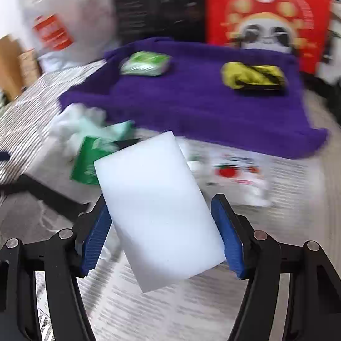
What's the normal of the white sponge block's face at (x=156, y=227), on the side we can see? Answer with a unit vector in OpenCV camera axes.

x=-0.06, y=-0.18, z=-0.98

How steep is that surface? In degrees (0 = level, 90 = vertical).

22°

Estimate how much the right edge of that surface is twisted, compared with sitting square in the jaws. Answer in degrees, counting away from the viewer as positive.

-6

